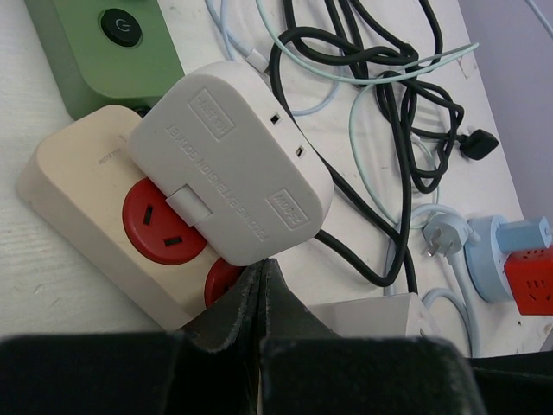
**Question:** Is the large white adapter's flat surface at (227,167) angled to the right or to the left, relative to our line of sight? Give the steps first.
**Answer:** Normal (right, down, forward): x=-0.22, y=0.48, z=-0.85
Result: To the left.

